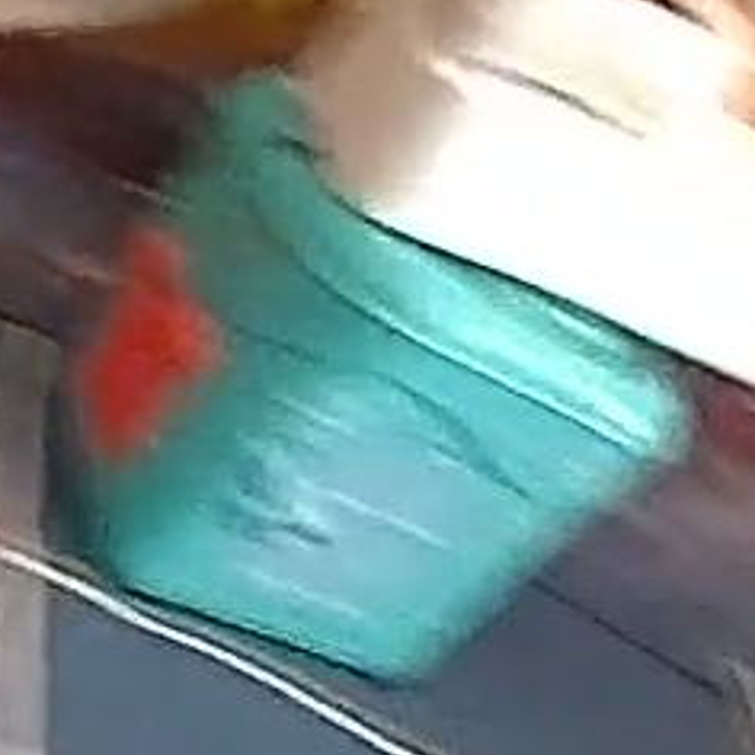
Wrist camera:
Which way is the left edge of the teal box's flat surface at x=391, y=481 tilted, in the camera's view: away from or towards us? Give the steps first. Normal (right, down, forward): x=0.20, y=0.61, z=-0.77
Result: towards
